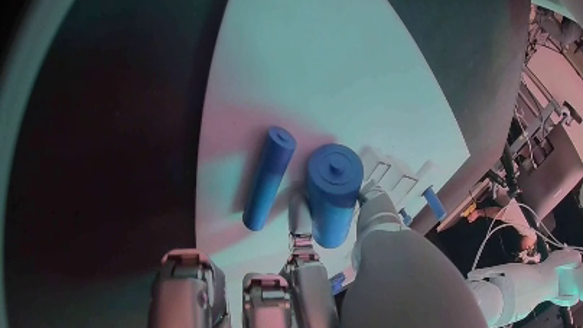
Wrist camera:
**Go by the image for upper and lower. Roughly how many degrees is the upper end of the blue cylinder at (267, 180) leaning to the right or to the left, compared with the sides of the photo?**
19° to the right.

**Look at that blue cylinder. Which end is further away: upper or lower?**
The lower end.

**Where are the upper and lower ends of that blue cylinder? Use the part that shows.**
(285, 130) and (251, 230)

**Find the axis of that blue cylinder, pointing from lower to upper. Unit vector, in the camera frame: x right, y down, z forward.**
(0.40, -0.77, -0.49)

